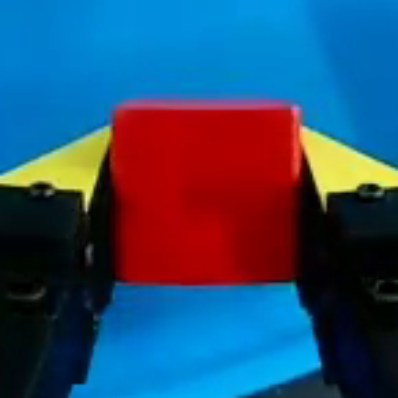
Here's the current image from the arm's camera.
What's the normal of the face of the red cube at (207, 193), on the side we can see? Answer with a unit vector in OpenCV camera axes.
(-0.01, 0.24, -0.97)
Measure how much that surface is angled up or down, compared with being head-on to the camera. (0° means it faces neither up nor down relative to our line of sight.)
Down by 13°
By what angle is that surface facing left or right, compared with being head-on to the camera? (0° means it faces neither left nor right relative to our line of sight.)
0°
